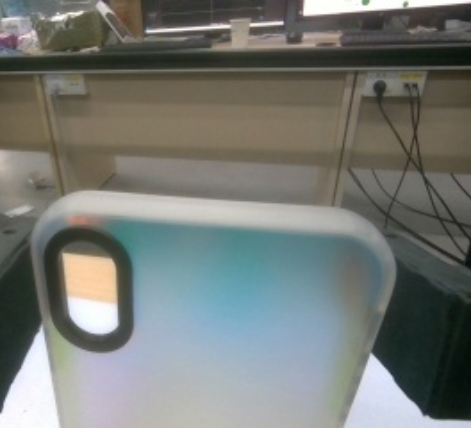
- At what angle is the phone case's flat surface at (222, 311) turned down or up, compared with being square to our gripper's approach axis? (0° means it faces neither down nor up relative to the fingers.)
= down by 5 degrees
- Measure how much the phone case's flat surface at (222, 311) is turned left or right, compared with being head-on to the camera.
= right by 3 degrees
